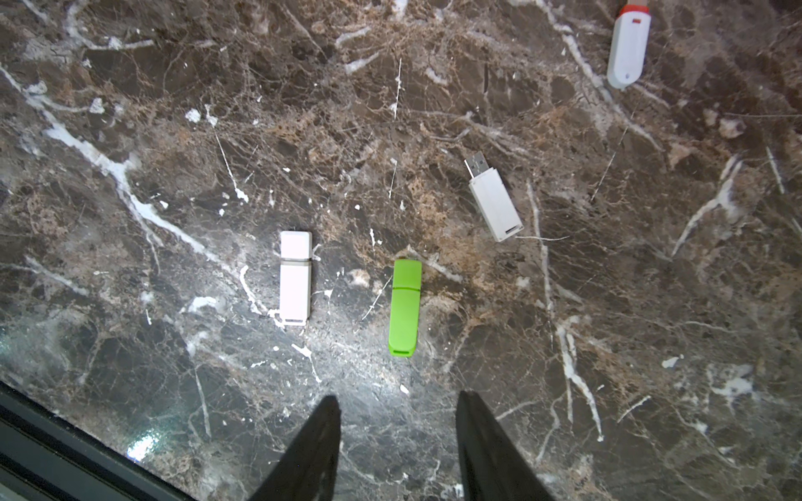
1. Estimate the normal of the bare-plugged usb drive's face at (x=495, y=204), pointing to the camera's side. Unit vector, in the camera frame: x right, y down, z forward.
x=-0.04, y=0.05, z=-1.00
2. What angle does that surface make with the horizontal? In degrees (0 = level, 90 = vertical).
3°
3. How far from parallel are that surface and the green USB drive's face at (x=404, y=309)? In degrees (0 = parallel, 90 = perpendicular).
2°
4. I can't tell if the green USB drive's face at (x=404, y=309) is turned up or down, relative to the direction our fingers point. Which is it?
Up
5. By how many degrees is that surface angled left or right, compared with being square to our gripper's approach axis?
Left by 1°
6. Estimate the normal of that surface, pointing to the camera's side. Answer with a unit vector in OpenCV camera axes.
x=-0.01, y=0.05, z=-1.00
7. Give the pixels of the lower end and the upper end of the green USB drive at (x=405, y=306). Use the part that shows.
(x=401, y=356) and (x=409, y=259)
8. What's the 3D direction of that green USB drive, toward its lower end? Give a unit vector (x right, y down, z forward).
x=-0.09, y=0.99, z=0.05
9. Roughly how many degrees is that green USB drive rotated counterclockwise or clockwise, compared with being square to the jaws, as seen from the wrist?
Clockwise by 5°
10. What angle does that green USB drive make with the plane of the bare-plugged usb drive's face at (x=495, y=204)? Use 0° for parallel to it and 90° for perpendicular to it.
0°
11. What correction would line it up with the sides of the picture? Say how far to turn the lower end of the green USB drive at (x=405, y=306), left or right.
Turn it right by 5°
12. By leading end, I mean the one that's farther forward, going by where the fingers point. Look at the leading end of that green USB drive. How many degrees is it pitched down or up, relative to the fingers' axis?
Up by 66°
